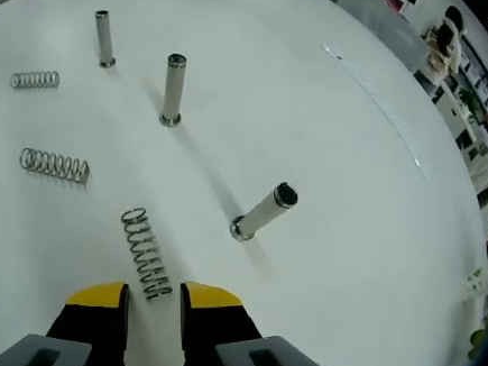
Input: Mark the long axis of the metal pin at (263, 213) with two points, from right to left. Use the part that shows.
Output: (294, 189) and (232, 235)
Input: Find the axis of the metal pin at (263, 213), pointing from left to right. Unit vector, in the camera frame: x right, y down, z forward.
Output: x=0.40, y=-0.45, z=-0.80
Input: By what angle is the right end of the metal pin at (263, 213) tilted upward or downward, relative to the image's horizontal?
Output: up by 37°
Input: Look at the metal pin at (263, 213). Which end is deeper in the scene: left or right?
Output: left
